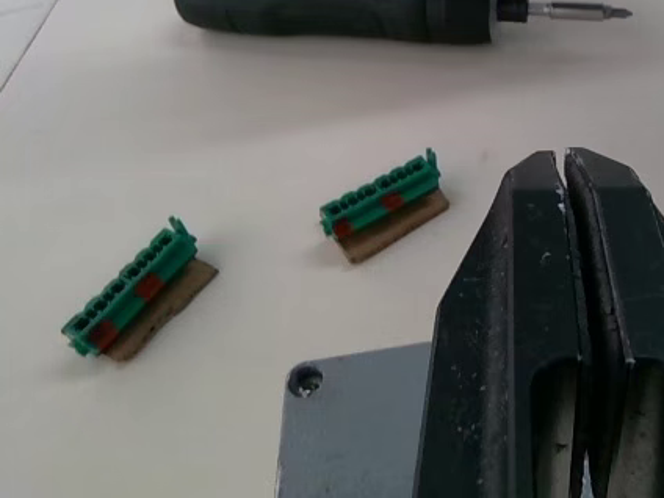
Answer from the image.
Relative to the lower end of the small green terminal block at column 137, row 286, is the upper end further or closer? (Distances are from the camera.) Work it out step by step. Ends: upper column 191, row 229; lower column 75, row 350
Axis, lower to upper (right, down, forward): x=0.56, y=-0.75, z=0.37
Result: Further
